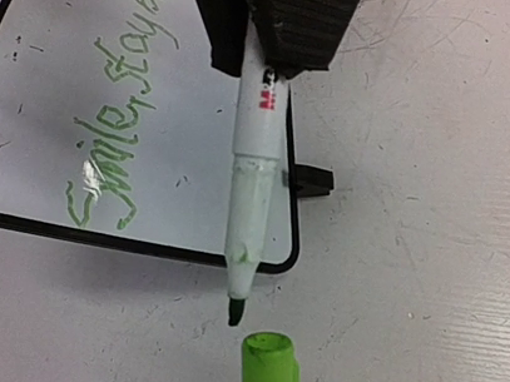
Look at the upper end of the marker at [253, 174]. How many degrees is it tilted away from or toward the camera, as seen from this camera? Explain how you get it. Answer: Ends: upper [270, 23]; lower [238, 325]
Axis, lower to upper (right, down, forward): [0.11, -0.99, -0.12]
Result: Toward by 5°
